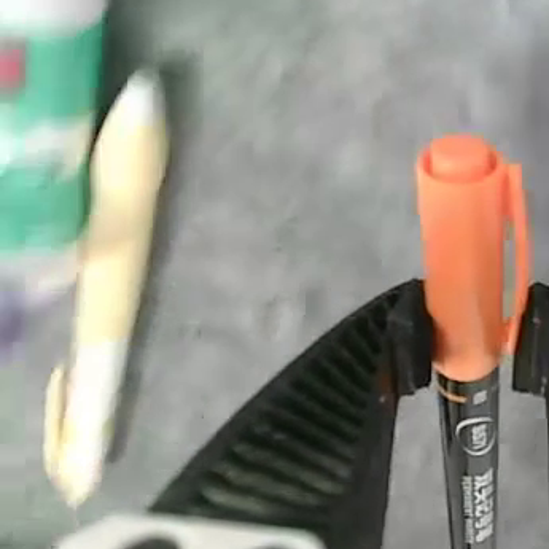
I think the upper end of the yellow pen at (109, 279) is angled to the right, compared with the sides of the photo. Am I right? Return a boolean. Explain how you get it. Ends: upper (150, 73); lower (66, 506)
Result: true
